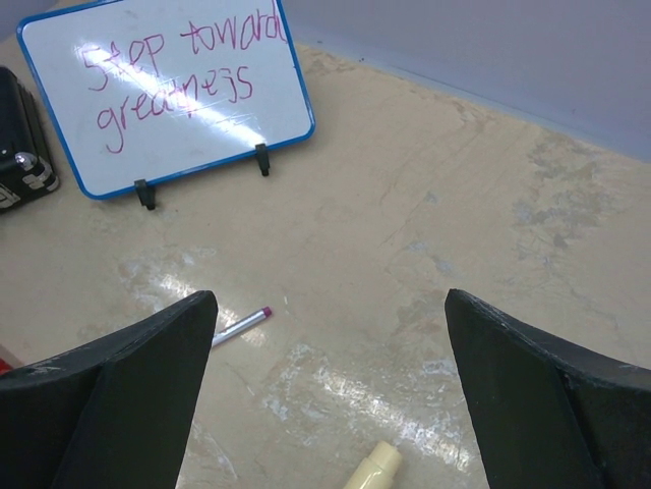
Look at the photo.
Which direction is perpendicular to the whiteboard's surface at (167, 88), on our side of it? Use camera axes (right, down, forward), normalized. x=0.14, y=0.15, z=-0.98
